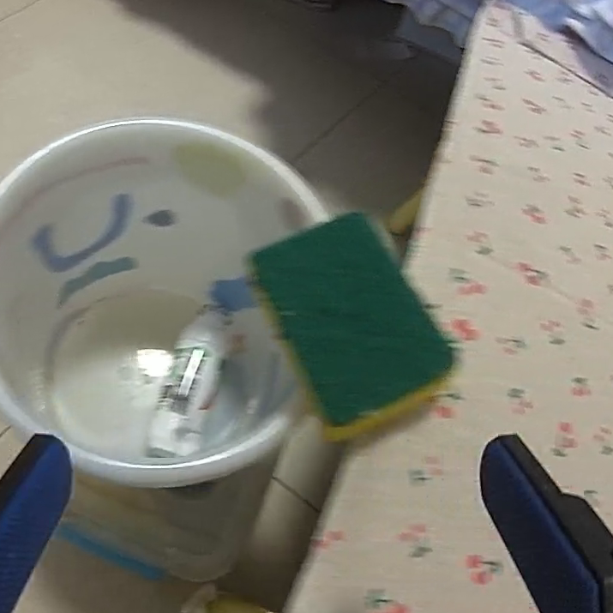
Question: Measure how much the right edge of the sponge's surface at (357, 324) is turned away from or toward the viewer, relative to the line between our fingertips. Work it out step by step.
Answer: Normal (right, down, forward): (-0.02, -0.46, -0.89)
Line between the fingertips: (1.00, 0.01, 0.07)
Result: toward the viewer by 5°

